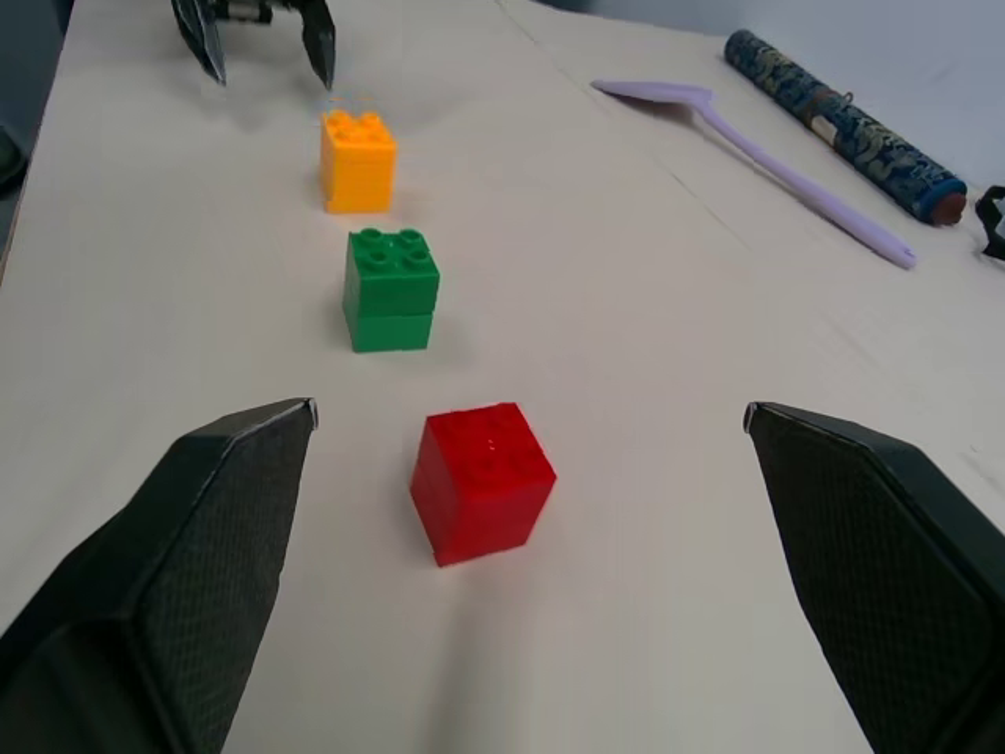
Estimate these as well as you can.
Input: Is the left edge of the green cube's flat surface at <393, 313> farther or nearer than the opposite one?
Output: Nearer
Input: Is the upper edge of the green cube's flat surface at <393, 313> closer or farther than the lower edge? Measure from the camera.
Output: Closer
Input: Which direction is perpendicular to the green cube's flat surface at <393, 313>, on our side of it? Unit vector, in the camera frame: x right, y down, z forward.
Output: (0.32, 0.68, -0.66)
